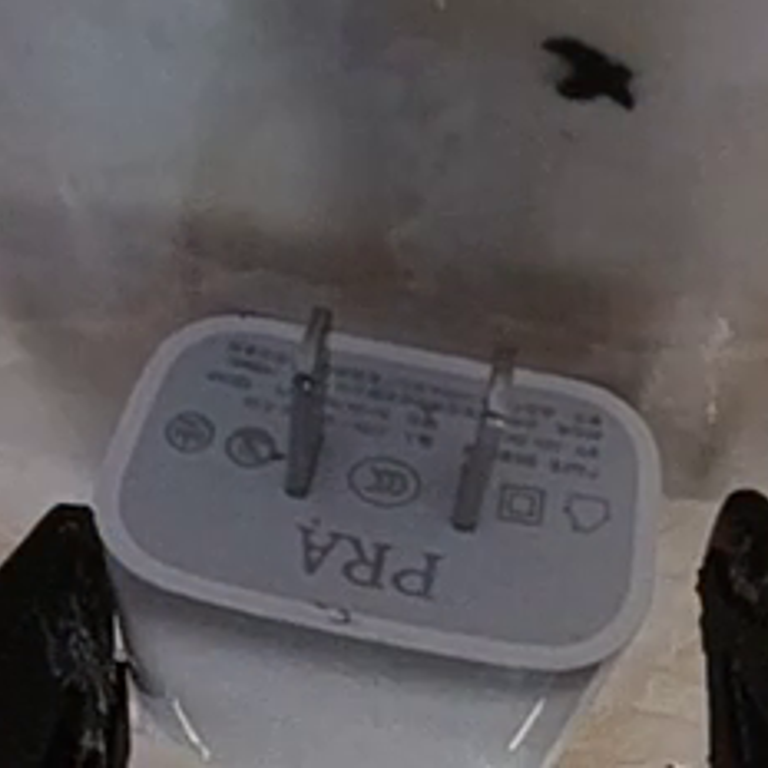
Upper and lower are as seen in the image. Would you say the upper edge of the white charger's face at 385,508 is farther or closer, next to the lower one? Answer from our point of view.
farther

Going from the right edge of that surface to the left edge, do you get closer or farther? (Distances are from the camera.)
closer

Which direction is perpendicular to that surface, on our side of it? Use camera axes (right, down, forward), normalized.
x=0.14, y=-0.41, z=-0.90

